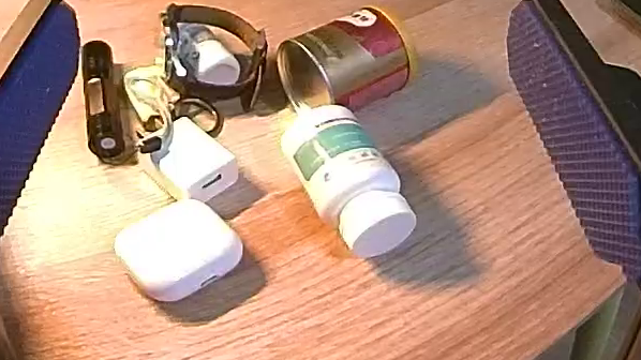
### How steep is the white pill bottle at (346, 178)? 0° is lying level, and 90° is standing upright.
7 deg.

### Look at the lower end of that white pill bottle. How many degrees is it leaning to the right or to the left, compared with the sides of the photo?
Right by 32 deg.

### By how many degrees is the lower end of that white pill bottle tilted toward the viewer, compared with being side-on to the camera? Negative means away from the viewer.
26

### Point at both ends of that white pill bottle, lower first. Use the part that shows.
(392, 249) and (302, 106)

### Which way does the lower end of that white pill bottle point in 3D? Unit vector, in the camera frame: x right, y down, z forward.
(0.44, 0.78, -0.45)

